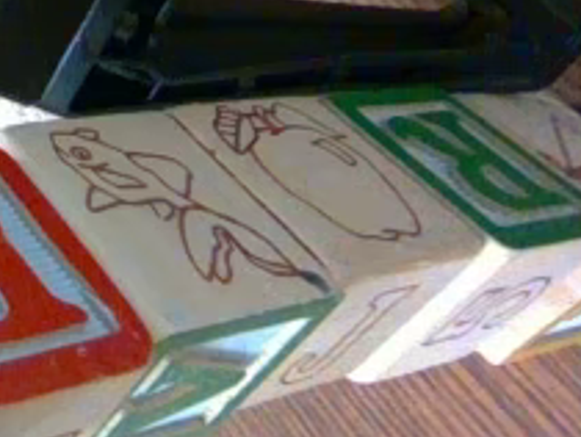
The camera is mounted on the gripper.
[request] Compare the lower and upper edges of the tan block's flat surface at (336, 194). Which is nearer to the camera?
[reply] Lower.
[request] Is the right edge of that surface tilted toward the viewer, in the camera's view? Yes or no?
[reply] No.
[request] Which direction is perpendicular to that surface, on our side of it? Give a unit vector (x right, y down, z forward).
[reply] [0.52, -0.69, -0.51]
